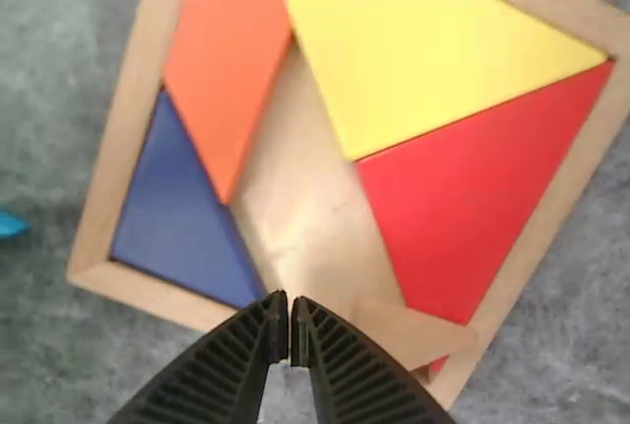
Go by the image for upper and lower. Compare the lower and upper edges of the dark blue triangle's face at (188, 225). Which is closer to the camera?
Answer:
upper
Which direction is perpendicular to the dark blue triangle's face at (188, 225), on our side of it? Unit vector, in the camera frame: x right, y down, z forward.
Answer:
[-0.01, 0.23, -0.97]
